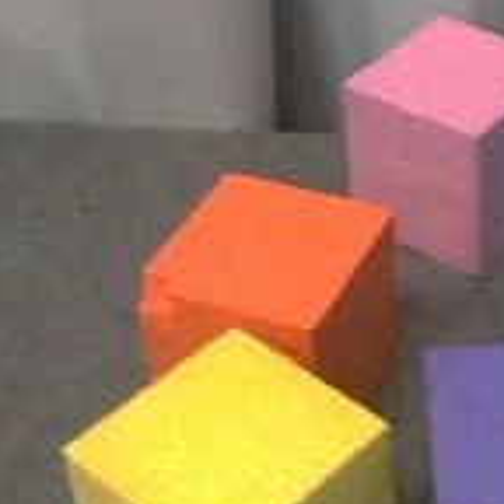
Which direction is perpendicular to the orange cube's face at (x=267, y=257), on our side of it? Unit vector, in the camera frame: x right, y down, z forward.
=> (-0.08, -0.79, -0.60)
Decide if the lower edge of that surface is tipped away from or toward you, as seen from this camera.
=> Toward me
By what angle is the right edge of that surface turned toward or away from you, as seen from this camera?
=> 7° toward me
